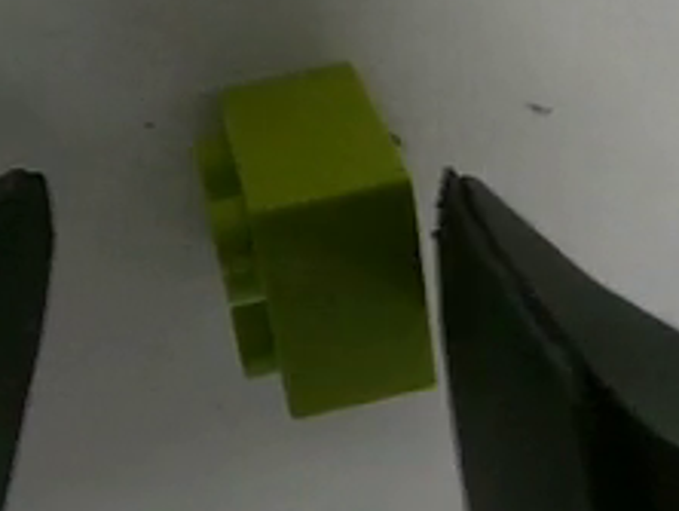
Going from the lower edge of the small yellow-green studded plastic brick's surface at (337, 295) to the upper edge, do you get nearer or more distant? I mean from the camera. nearer
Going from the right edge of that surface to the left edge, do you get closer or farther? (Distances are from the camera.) closer
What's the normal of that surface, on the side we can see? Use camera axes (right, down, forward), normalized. x=0.23, y=0.53, z=-0.81
